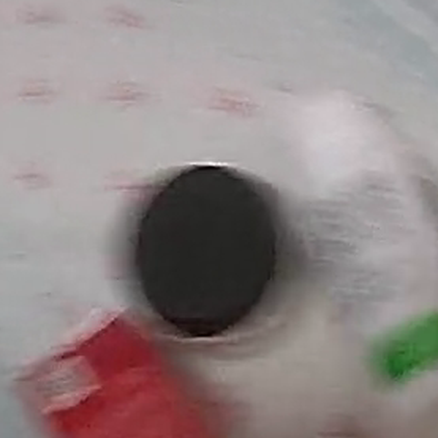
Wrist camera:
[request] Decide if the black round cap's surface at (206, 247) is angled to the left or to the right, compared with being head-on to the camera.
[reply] to the left
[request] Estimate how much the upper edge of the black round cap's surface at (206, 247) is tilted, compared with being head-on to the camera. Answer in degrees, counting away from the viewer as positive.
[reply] 21
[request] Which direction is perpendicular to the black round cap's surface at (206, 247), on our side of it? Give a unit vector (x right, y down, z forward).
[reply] [-0.23, -0.37, -0.90]
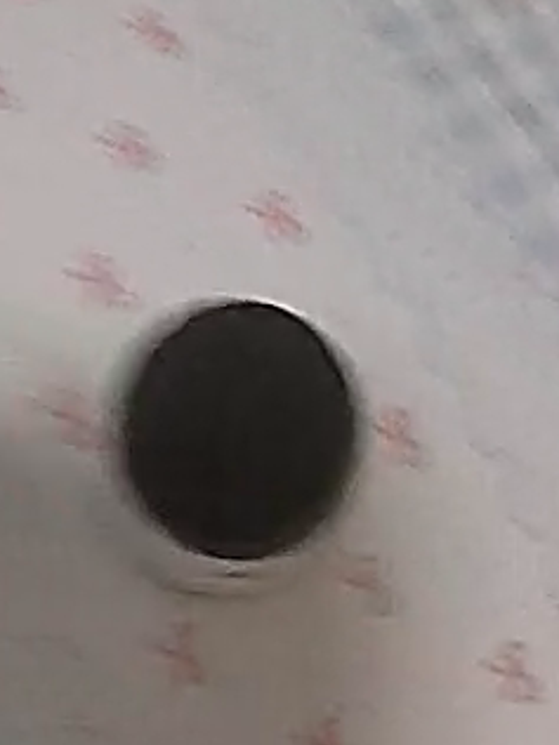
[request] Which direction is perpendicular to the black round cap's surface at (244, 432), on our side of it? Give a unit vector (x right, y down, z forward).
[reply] [0.20, -0.33, -0.92]
